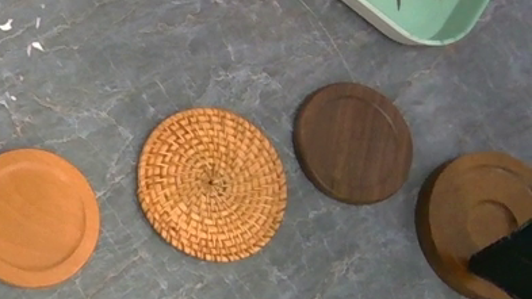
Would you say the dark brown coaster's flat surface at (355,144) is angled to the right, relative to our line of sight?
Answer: Yep.
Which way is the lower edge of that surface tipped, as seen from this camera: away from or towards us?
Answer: Towards us.
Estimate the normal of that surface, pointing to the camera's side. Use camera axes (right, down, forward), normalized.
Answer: [0.55, -0.30, -0.78]
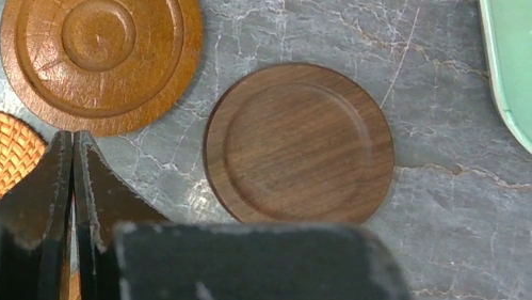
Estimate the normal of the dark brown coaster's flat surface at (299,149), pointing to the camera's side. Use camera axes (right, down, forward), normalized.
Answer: [0.20, 0.06, -0.98]
